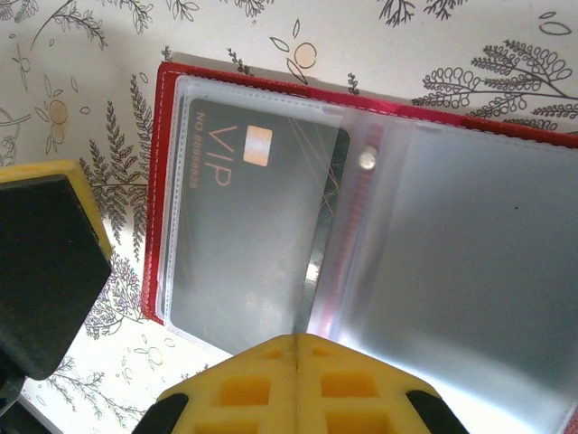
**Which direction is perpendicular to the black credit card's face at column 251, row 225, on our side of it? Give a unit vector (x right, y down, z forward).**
[-0.45, 0.17, -0.88]

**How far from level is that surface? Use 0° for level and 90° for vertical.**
1 degree.

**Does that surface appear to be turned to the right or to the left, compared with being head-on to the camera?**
To the left.

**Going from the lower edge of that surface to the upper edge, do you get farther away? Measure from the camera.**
No.

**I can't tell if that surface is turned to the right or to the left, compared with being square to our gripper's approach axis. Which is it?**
To the left.

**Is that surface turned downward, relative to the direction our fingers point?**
No.

